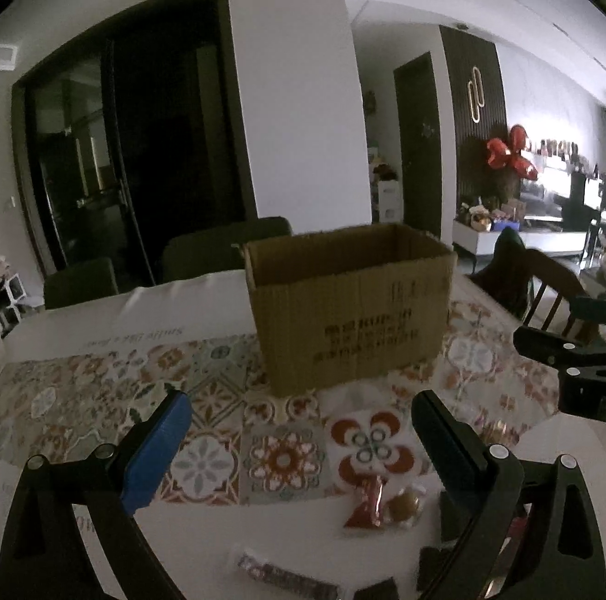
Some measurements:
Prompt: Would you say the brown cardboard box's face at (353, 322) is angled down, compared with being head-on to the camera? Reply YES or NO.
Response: YES

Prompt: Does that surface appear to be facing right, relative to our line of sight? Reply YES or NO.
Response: YES

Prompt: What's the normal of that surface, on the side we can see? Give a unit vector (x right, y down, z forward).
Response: [0.19, 0.49, -0.85]

